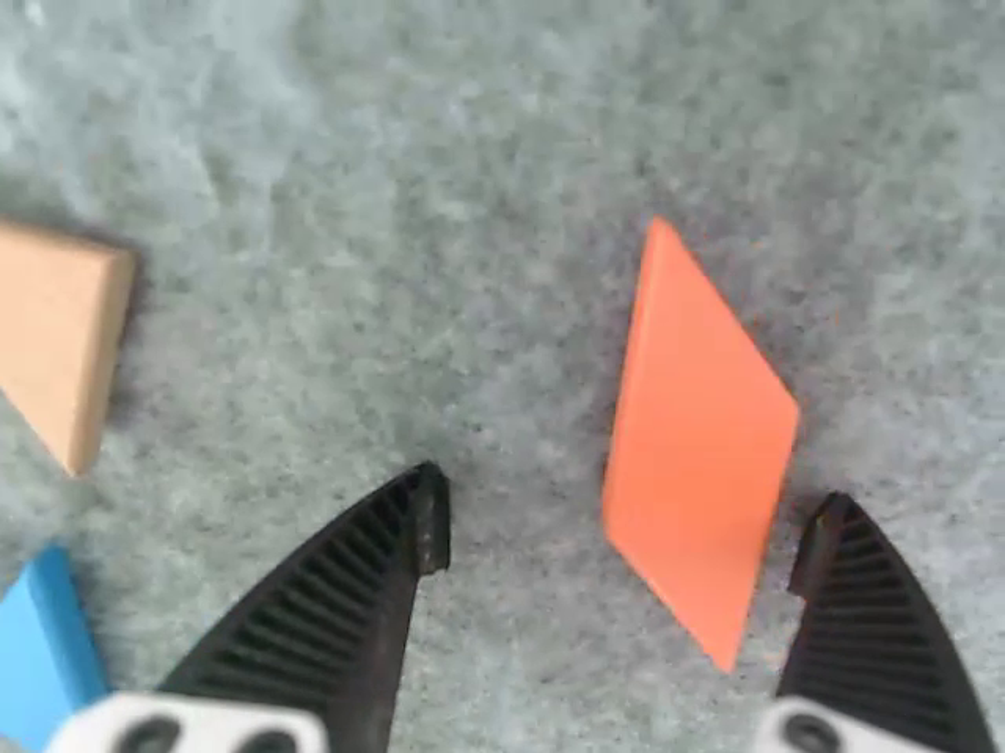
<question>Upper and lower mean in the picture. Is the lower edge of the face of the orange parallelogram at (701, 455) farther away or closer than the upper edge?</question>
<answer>farther away</answer>
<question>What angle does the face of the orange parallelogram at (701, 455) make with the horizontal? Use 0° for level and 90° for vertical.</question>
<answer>3°</answer>
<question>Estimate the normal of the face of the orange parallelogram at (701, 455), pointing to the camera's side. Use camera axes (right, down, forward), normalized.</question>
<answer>(0.01, 0.35, -0.94)</answer>
